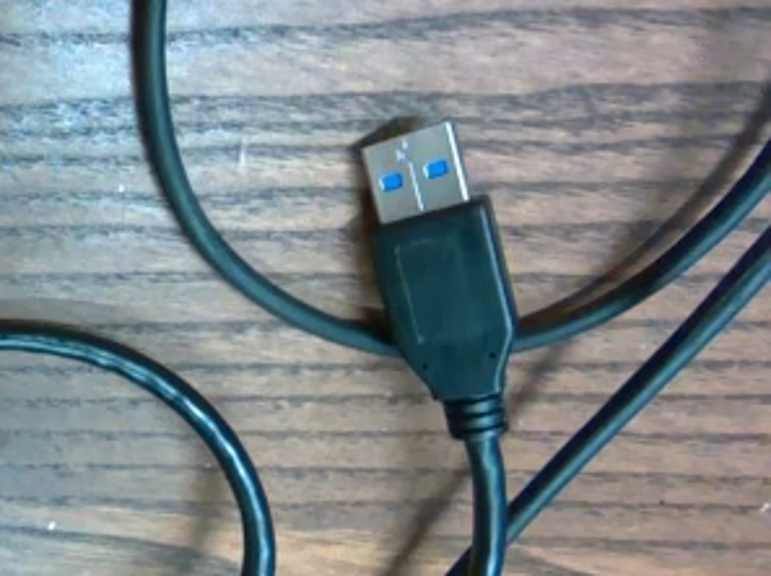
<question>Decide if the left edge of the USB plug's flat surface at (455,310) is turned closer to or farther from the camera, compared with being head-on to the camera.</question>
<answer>Closer</answer>
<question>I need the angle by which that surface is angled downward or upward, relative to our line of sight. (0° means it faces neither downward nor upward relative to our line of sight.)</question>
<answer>Down by 15°</answer>
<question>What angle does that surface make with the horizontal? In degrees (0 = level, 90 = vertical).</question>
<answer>14°</answer>
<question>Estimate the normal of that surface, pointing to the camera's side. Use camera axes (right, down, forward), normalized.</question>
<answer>x=0.28, y=0.21, z=-0.94</answer>
